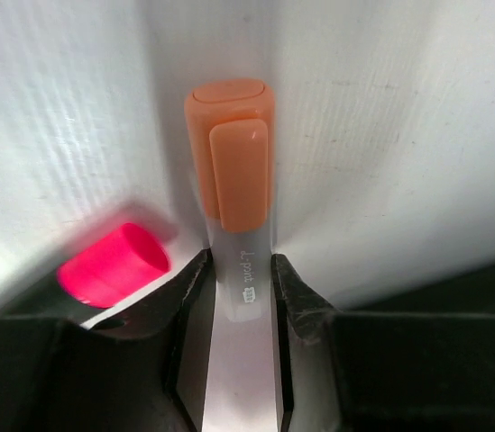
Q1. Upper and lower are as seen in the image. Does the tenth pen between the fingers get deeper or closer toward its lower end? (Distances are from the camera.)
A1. deeper

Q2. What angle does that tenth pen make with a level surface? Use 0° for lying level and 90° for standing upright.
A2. 3°

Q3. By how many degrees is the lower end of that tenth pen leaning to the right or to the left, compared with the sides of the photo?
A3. 6° to the right

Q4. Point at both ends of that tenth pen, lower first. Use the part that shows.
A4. column 247, row 320 and column 224, row 80

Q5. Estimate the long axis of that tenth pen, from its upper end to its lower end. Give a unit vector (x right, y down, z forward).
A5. [0.05, 0.69, 0.72]

